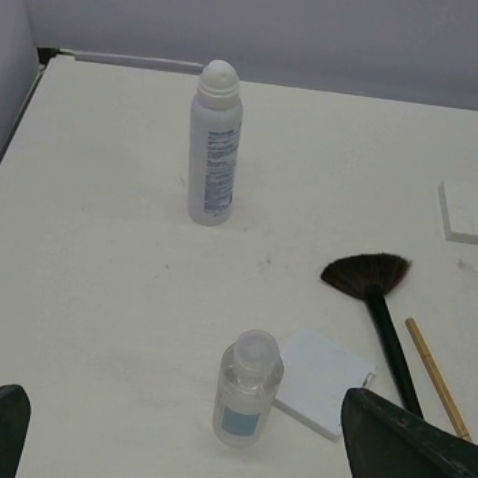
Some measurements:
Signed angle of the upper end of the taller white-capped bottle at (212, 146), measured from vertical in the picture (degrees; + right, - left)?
5

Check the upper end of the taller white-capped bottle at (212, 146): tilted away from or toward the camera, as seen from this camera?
toward the camera

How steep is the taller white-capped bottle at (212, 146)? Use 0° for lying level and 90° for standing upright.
87°

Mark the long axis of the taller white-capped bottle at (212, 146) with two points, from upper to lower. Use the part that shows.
(220, 60) and (205, 224)

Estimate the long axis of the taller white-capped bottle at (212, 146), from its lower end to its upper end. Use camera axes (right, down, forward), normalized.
[0.11, -0.70, -0.70]

